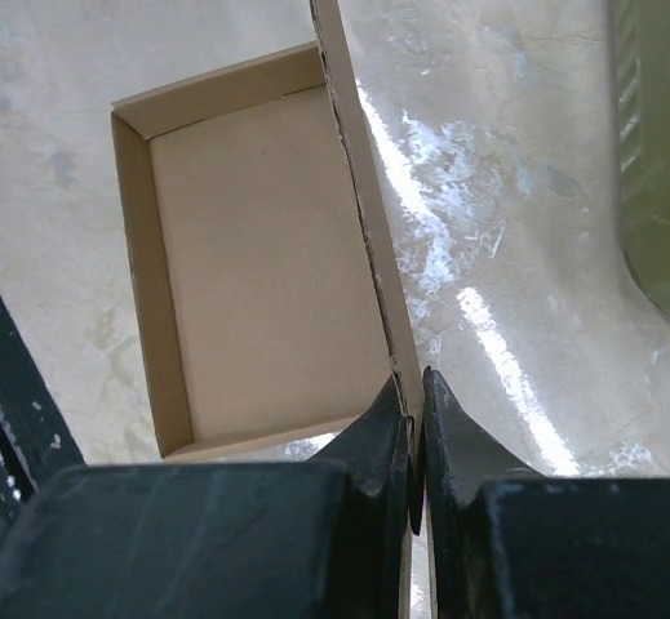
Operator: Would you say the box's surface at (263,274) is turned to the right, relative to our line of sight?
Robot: no
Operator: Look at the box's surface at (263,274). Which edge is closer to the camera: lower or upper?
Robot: lower
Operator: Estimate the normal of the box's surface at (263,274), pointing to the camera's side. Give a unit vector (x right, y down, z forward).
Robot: x=-0.22, y=-0.14, z=-0.97
